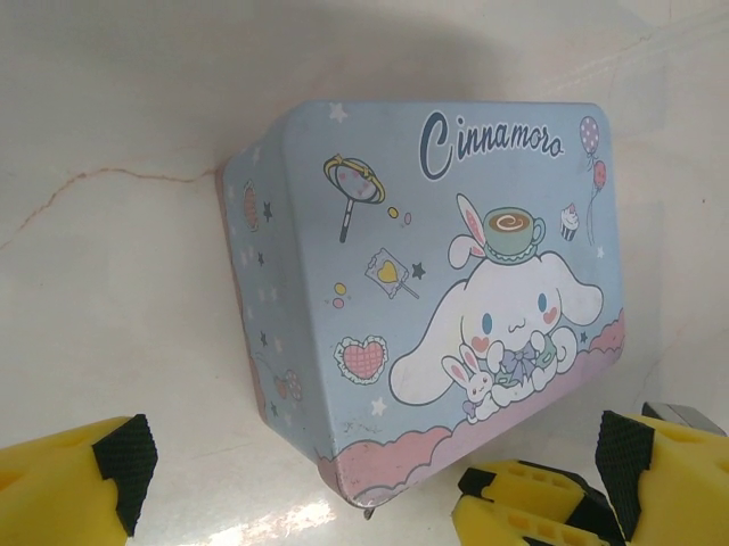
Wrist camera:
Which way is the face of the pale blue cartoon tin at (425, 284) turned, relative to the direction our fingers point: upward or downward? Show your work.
Normal (right, down, forward): [0.54, 0.01, -0.84]
Fingers: [0.01, -0.45, 0.89]
Result: Upward.
